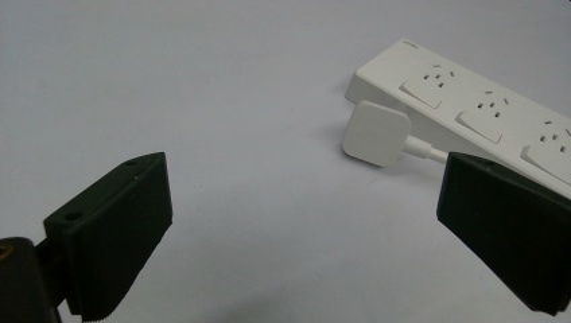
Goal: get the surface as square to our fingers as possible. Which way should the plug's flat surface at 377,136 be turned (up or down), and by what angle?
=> Turn it 5 degrees up.
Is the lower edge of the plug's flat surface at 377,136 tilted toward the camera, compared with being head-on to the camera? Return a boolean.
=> False
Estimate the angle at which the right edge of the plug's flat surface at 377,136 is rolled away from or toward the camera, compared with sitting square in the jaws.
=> 14 degrees toward.
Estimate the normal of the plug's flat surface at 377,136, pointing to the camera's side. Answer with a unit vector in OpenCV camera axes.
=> [-0.24, 0.38, -0.89]
